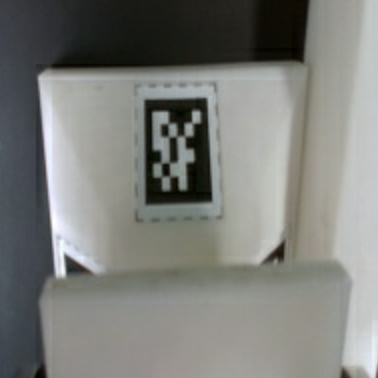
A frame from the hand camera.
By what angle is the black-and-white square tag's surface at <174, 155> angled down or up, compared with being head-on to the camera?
up by 6°
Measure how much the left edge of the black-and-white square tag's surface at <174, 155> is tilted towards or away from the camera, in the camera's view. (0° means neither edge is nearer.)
towards by 3°
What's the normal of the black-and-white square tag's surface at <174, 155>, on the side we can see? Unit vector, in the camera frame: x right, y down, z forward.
[0.10, -0.04, -0.99]
